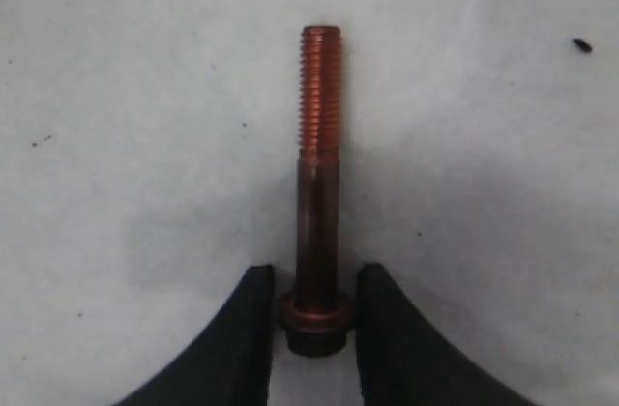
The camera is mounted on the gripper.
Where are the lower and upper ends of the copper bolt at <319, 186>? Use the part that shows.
<314, 357> and <324, 26>

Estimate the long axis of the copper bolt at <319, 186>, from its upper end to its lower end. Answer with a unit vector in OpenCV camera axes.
[-0.03, 0.96, 0.28]

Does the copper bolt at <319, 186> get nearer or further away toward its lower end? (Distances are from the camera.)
further away

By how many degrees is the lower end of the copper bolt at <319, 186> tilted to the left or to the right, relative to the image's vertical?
left by 2 degrees

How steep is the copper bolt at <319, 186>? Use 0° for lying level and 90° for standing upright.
4 degrees

